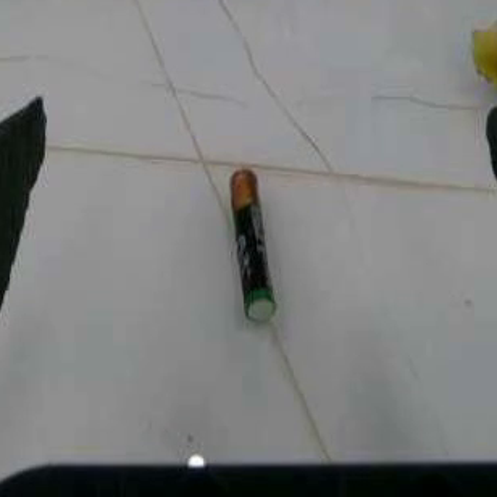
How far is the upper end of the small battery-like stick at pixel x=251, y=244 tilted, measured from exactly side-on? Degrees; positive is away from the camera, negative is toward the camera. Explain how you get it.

Ends: upper x=240, y=170; lower x=262, y=322
Axis, lower to upper (right, down, forward): [-0.14, -0.79, 0.60]
Result: 38

